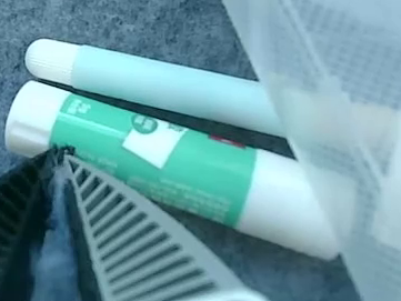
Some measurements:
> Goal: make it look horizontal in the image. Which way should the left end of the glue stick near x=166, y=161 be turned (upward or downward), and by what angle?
Turn it 22 degrees downward.
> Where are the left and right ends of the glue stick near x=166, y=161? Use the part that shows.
x=13, y=101 and x=345, y=232
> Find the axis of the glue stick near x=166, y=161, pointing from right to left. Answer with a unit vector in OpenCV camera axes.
x=-0.94, y=-0.35, z=-0.02
